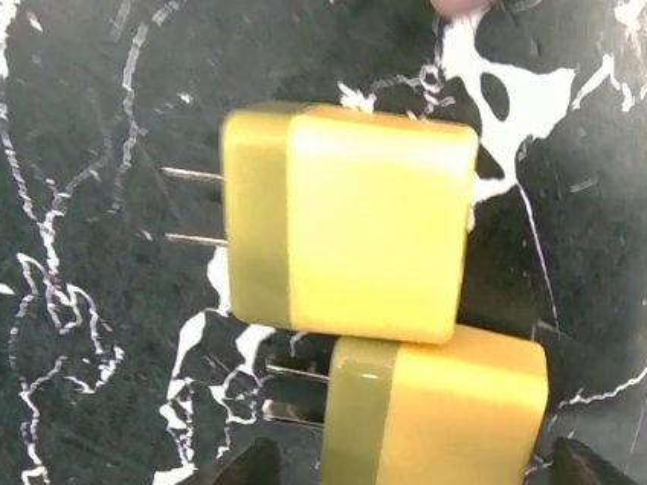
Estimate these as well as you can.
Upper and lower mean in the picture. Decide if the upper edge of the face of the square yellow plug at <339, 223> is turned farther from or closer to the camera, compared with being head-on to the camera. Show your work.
Normal (right, down, forward): (-0.23, 0.29, -0.93)
Result: Closer

